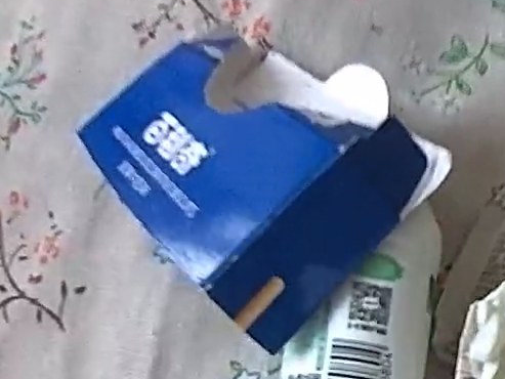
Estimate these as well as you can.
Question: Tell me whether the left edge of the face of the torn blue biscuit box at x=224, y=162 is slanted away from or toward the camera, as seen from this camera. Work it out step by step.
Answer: Normal (right, down, forward): [-0.38, -0.60, -0.70]
Result: Away.

